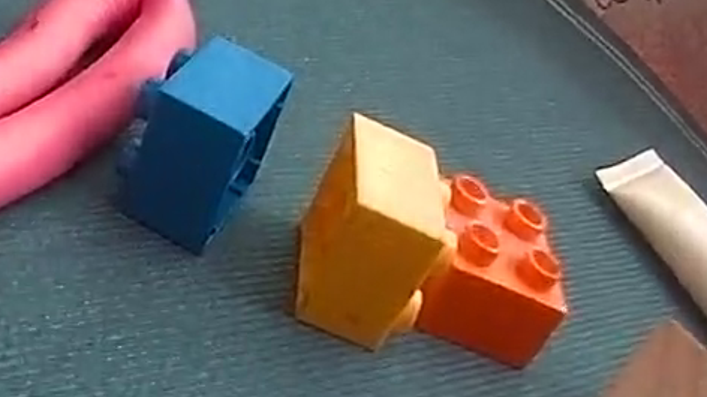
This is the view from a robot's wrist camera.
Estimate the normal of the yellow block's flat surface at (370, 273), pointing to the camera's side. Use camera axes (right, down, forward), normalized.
[-0.03, 0.55, -0.83]
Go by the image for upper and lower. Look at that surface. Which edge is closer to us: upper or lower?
The upper edge
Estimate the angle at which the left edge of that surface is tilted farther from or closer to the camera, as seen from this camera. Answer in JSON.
{"direction": "farther", "degrees": 2}
